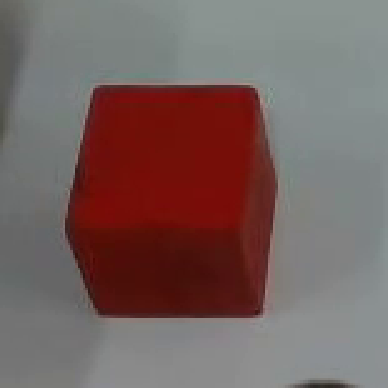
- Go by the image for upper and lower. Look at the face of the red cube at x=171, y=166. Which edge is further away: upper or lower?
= the upper edge
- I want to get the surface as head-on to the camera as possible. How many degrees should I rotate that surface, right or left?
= turn it 11 deg right
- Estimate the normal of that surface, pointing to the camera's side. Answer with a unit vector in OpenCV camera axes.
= x=-0.15, y=-0.56, z=-0.81
